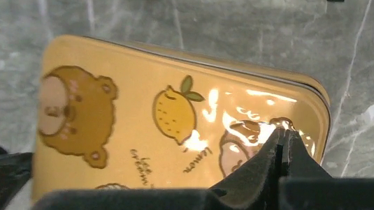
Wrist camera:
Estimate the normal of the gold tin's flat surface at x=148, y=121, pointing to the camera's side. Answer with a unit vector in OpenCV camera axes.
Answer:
[-0.46, 0.17, -0.87]
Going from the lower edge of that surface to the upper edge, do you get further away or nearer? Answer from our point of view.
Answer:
nearer
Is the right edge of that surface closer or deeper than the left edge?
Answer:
closer
